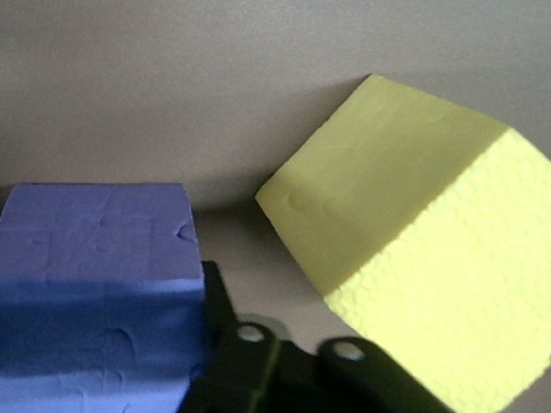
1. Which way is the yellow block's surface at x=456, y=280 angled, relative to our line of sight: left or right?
right
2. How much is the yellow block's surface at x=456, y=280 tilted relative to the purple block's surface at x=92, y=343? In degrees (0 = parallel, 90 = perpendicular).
2 deg
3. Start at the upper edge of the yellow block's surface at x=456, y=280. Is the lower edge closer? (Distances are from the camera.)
no
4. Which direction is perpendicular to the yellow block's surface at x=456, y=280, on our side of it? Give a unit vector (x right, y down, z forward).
[0.24, 0.39, -0.89]
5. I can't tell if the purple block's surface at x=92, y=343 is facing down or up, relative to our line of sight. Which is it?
down
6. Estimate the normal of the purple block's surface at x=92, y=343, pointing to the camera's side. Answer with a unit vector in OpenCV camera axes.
[0.26, 0.37, -0.89]
